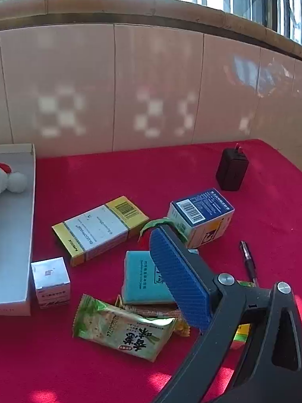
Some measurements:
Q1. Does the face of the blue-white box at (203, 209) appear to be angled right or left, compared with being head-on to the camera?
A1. right

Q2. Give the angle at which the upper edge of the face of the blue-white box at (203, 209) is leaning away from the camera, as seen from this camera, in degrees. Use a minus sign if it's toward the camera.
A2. 49

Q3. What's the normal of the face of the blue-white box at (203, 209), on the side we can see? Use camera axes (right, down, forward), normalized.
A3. x=0.16, y=-0.74, z=-0.65

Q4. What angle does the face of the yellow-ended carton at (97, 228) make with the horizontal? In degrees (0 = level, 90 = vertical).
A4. 1 degree

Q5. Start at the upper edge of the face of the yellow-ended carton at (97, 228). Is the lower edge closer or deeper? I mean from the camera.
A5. closer

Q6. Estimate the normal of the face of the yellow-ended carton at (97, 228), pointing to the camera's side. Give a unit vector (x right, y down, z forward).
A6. x=0.17, y=-0.74, z=-0.65

